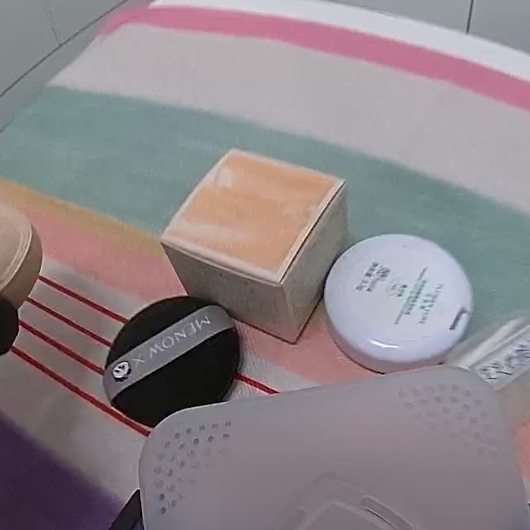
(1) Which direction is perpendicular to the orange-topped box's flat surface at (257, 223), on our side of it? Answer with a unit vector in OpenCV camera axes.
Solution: x=-0.17, y=-0.54, z=-0.83
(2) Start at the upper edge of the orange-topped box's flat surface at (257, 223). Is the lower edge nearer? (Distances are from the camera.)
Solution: yes
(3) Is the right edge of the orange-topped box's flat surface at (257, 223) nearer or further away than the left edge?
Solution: nearer
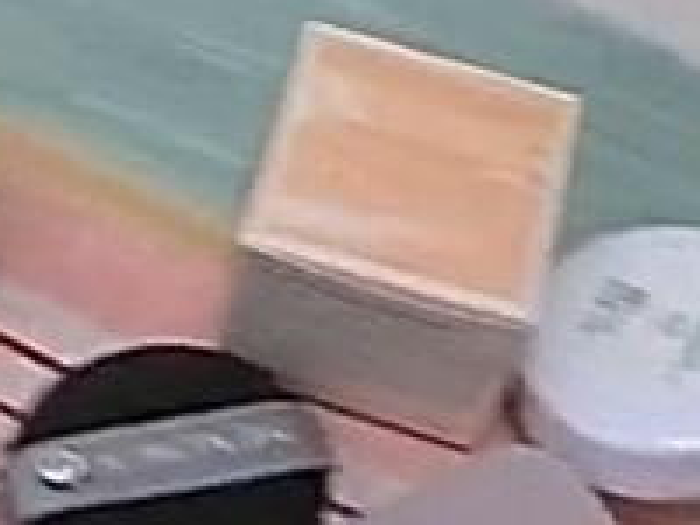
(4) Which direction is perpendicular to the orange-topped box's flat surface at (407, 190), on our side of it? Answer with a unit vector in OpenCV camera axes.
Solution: x=0.16, y=-0.53, z=-0.84
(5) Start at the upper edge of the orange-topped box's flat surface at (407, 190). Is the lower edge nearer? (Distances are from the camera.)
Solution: yes
